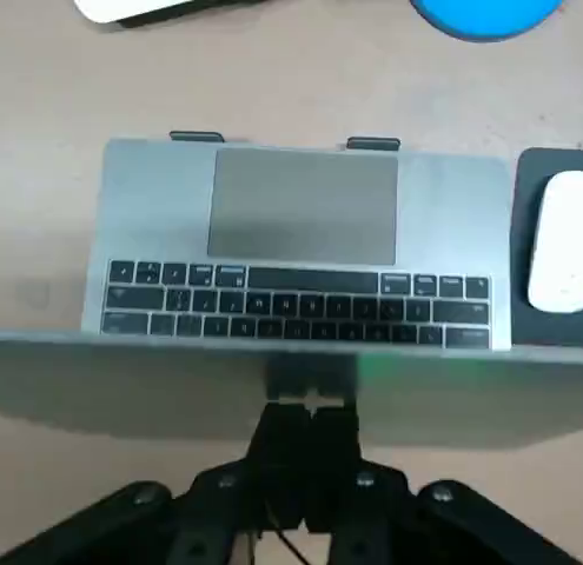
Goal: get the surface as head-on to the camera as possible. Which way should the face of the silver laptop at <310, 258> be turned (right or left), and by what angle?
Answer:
turn it right by 2°
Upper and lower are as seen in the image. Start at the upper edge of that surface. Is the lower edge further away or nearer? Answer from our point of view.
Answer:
nearer
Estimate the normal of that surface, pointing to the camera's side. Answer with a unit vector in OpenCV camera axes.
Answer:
(-0.08, -0.13, -0.99)
